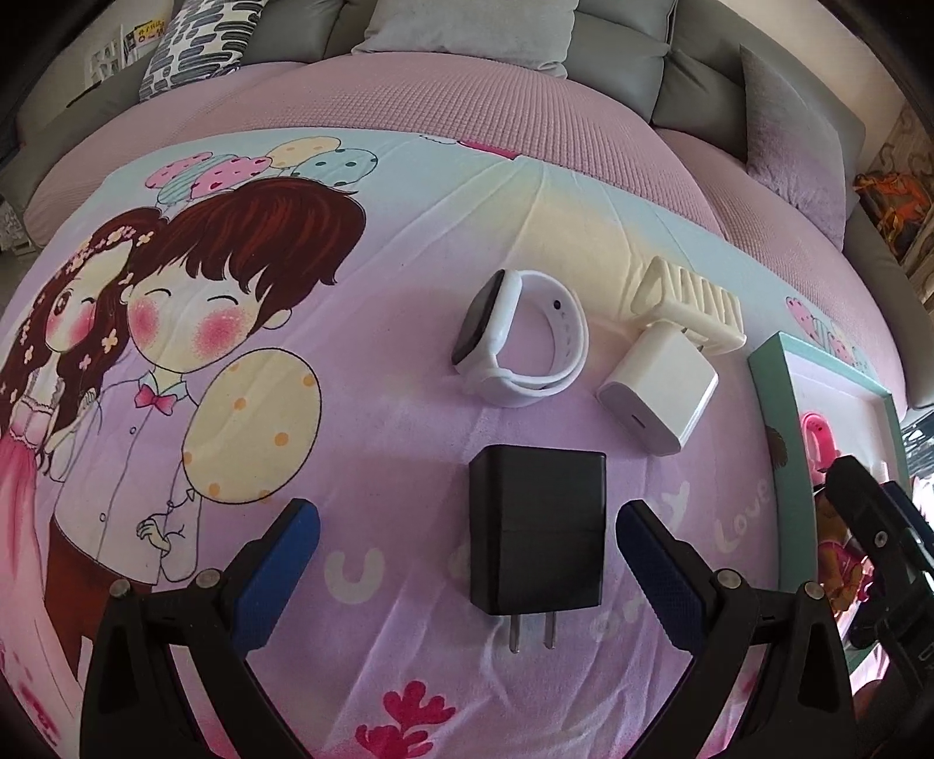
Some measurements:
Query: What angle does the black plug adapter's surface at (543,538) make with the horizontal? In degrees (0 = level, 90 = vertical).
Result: 6 degrees
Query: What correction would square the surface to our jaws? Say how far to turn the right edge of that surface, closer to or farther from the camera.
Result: turn it closer to the camera by 10 degrees
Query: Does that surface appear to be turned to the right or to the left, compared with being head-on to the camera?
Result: to the right
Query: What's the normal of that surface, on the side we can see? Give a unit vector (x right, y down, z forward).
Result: (0.20, -0.37, -0.91)
